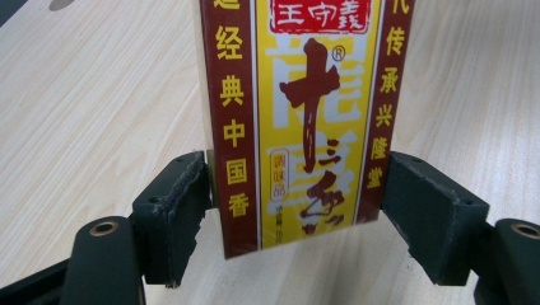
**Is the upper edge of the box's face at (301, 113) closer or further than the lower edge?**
closer

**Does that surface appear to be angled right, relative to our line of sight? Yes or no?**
yes

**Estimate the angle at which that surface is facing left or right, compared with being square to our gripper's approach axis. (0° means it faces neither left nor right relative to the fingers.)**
right by 15 deg

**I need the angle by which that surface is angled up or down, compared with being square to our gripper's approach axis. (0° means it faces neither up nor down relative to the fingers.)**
down by 4 deg

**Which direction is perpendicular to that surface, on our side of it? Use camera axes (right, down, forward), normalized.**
[0.26, 0.35, -0.90]

